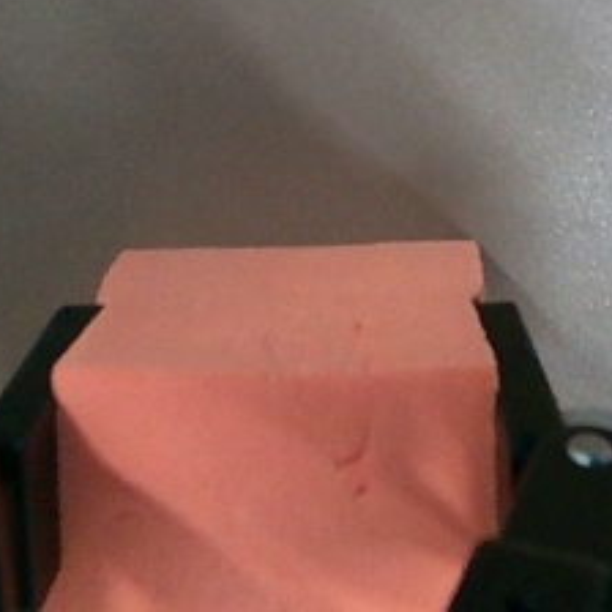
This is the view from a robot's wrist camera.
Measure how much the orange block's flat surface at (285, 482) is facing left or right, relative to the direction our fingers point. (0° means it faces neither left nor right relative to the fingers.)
1 deg left.
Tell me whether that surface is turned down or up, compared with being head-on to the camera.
Down.
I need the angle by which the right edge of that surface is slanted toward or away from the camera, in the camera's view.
5 deg toward the camera.
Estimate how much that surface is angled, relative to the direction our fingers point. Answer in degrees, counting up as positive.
11
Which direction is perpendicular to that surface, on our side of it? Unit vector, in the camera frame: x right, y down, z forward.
x=-0.06, y=0.24, z=-0.97
